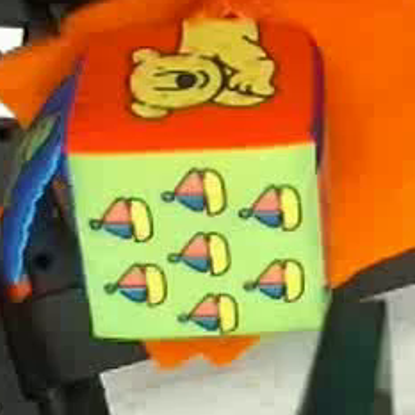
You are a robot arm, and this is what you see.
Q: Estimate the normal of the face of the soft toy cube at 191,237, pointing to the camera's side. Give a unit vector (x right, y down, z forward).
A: (-0.22, 0.37, -0.90)
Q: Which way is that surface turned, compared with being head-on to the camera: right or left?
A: left
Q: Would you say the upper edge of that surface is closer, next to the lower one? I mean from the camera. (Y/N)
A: Y
